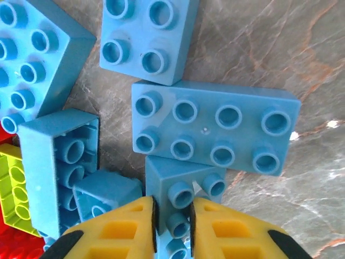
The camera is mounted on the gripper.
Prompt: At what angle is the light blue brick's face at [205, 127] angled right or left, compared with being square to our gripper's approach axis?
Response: 14° left

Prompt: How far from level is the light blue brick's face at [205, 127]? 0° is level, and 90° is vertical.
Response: 2°

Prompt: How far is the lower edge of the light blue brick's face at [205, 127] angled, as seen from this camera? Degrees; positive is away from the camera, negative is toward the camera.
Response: 18

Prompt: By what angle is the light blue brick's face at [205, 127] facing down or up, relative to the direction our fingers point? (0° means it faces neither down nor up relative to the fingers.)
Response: 7° up

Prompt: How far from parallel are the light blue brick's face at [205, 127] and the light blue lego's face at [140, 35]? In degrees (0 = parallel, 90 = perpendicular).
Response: 3°

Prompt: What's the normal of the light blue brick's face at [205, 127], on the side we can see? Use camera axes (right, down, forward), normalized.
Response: [-0.24, 0.32, -0.92]

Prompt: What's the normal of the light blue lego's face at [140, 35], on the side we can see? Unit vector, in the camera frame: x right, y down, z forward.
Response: [-0.27, 0.36, -0.89]

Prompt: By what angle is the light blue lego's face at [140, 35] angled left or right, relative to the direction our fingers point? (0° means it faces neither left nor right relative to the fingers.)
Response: 15° left

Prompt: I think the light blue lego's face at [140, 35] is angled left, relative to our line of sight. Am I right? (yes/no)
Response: Yes

